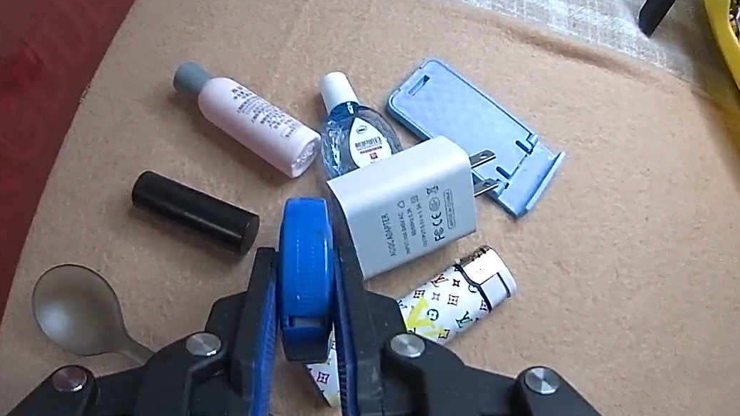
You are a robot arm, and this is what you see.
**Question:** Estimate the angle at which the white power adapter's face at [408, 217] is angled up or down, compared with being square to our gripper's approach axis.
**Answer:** 5 degrees down

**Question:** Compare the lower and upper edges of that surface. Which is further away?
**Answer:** the lower edge

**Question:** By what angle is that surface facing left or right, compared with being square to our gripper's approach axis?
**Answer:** 12 degrees right

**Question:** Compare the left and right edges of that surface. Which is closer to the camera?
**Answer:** the left edge

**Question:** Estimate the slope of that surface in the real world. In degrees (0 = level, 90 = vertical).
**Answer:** 48 degrees

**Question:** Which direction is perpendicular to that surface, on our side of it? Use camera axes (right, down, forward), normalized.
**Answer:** (0.34, 0.45, -0.83)

